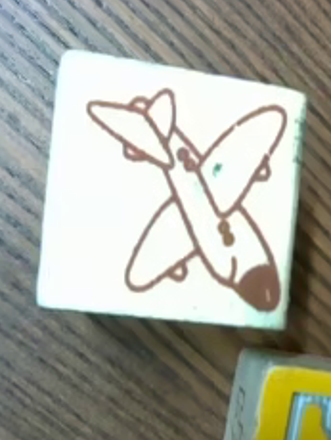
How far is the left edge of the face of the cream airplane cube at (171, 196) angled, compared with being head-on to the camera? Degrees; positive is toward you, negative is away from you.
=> 0
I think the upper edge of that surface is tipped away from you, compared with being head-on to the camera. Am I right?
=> Yes
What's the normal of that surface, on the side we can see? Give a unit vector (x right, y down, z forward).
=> [-0.02, -0.13, -0.99]
